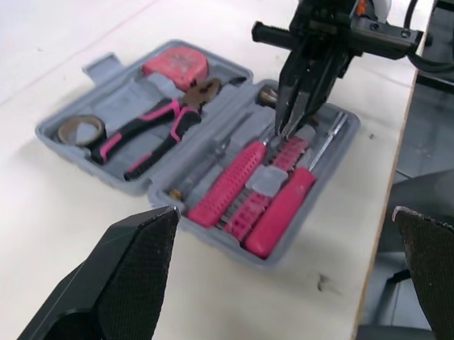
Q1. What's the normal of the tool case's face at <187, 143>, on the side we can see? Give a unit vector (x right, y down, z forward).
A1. (-0.01, -0.63, -0.78)

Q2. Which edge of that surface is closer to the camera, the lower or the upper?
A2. The lower edge

